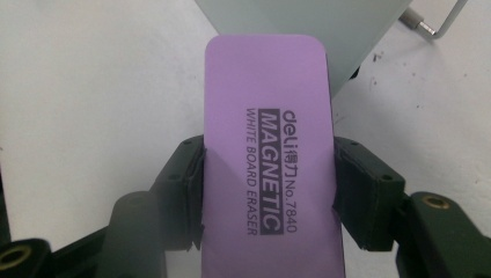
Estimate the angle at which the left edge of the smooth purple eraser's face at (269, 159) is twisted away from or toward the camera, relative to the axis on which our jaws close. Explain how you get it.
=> Normal (right, down, forward): x=-0.02, y=-0.16, z=-0.99
Line between the fingertips: x=1.00, y=0.01, z=0.01
Result: Away by 2 degrees
